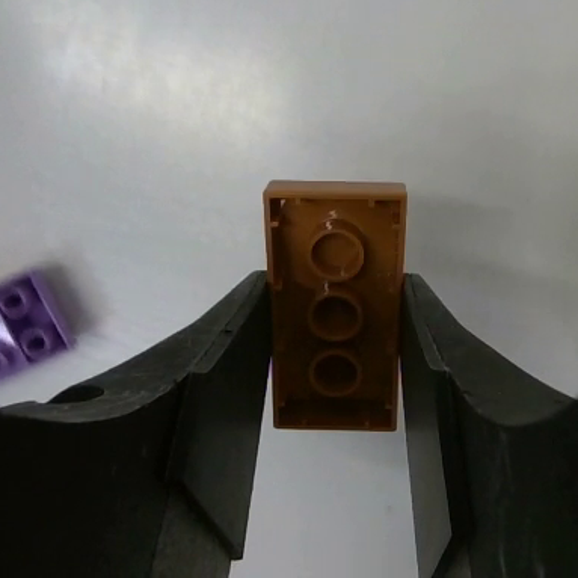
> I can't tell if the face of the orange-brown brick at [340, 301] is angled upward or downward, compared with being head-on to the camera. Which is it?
Downward
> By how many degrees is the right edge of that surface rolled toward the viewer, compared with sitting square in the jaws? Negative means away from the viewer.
-4
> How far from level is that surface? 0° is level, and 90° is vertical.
11°
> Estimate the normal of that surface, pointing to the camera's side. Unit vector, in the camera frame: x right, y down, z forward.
x=-0.05, y=0.44, z=-0.90
